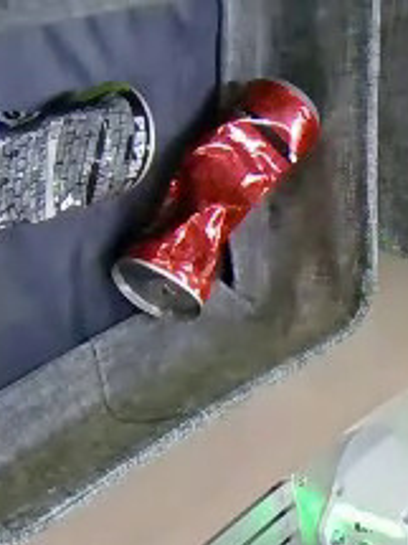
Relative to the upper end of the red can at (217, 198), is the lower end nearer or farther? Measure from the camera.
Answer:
nearer
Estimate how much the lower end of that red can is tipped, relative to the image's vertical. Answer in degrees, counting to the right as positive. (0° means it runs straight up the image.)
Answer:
-35
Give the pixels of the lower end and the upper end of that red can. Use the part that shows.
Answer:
(143, 311) and (299, 90)
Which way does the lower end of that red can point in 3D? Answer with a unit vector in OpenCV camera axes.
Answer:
x=-0.49, y=0.77, z=-0.40
